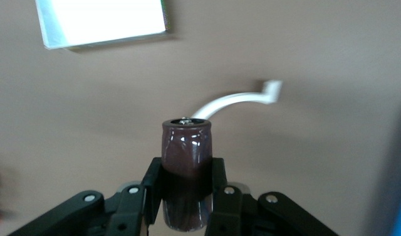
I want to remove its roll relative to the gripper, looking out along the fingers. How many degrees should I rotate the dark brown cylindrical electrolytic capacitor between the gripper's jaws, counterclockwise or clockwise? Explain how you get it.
Ends: upper [187, 118]; lower [187, 231]
Axis, lower to upper (right, down, forward): x=0.00, y=-0.99, z=-0.12
Fingers: x=0.01, y=-0.21, z=0.98
Result: Turn it 1° CCW.
